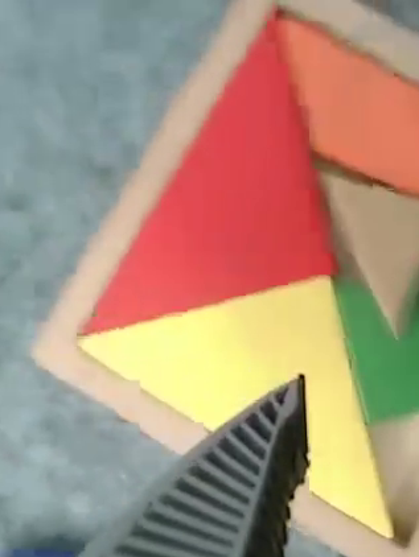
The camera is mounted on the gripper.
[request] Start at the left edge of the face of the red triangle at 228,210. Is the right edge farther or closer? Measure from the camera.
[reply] closer
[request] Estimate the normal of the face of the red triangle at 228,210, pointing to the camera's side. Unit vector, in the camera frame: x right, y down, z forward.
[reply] (-0.37, -0.06, -0.93)
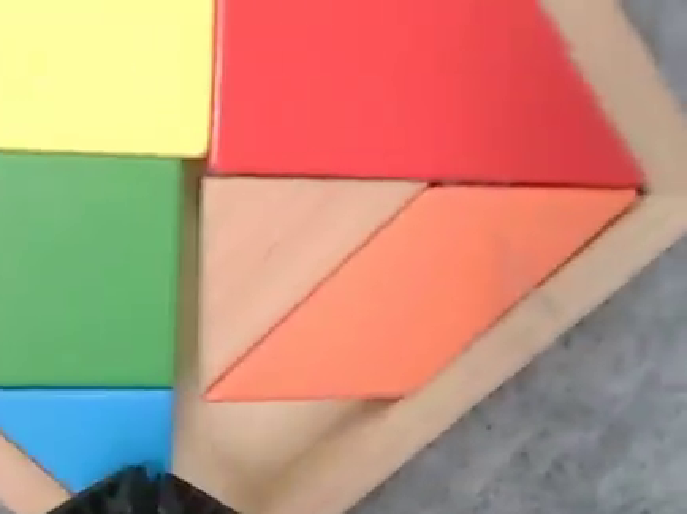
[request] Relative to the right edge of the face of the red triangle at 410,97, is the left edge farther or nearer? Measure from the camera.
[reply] nearer
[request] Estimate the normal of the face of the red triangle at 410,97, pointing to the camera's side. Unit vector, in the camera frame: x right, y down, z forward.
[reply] (0.32, 0.20, -0.93)
